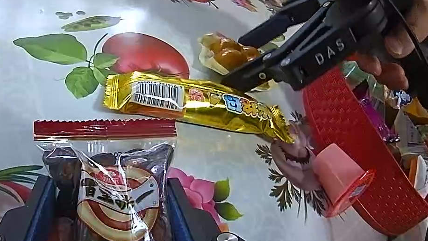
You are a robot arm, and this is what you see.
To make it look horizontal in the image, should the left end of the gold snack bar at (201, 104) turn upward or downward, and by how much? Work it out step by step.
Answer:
Ends: left (105, 84); right (296, 126)
Result: turn it downward by 12 degrees
